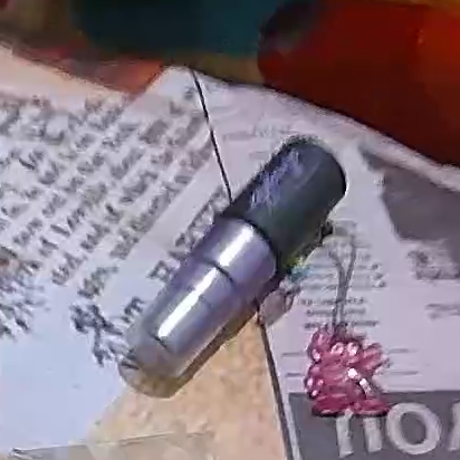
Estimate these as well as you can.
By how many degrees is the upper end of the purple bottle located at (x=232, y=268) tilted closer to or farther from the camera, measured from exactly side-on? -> 28 deg farther
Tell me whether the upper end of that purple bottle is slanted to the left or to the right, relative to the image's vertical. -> Right
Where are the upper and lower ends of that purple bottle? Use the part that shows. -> (x=329, y=150) and (x=133, y=385)
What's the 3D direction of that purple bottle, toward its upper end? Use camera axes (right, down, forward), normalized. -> [0.57, -0.66, 0.48]
